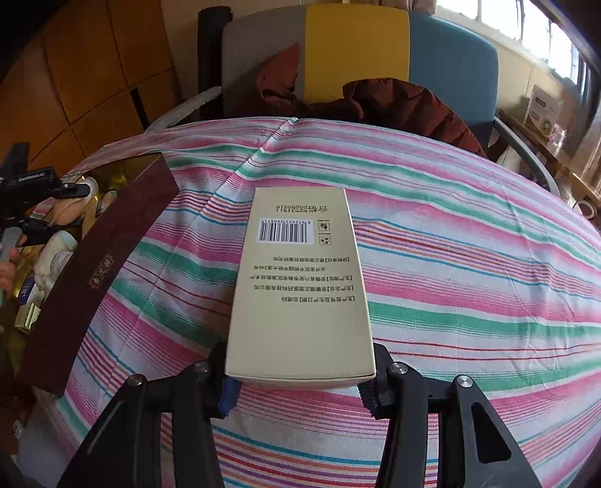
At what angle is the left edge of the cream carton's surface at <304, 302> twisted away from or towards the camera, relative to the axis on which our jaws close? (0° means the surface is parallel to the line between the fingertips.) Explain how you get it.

Normal (right, down, forward): (-0.02, -0.62, -0.78)
Line between the fingertips: (1.00, 0.00, 0.01)
Result: away from the camera by 1°

